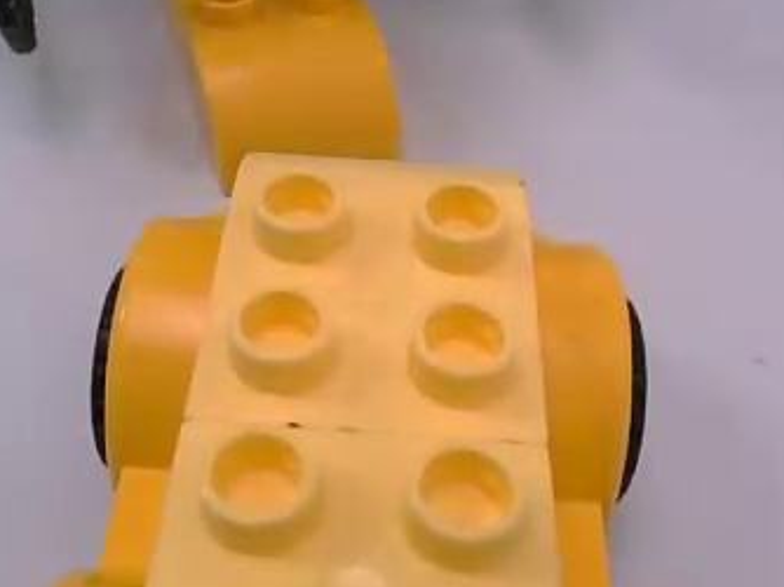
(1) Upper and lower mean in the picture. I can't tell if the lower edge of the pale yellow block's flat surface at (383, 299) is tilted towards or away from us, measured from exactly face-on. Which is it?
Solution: towards us
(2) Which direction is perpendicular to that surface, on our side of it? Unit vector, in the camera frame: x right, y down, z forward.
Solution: [0.09, -0.63, -0.77]
